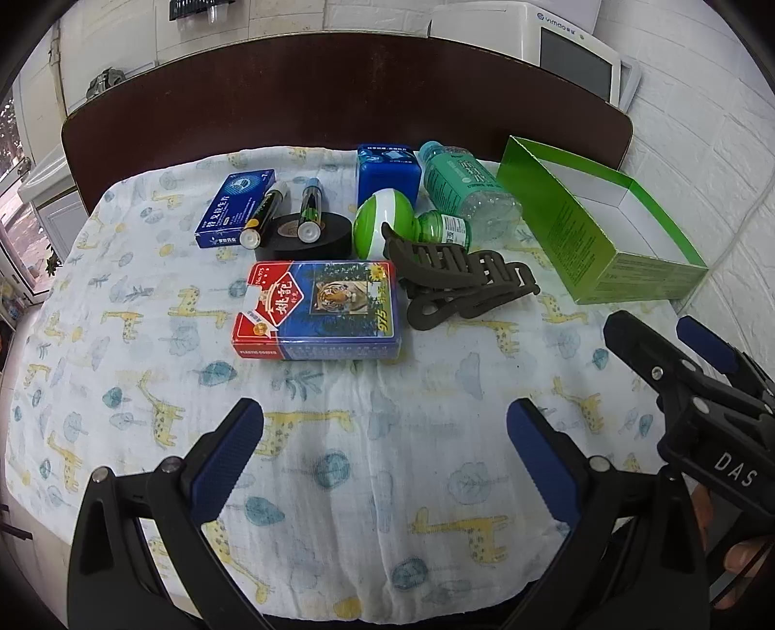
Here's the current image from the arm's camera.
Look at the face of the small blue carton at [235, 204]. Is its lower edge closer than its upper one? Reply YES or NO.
YES
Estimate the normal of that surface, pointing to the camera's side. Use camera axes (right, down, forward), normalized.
[0.09, -0.58, -0.81]
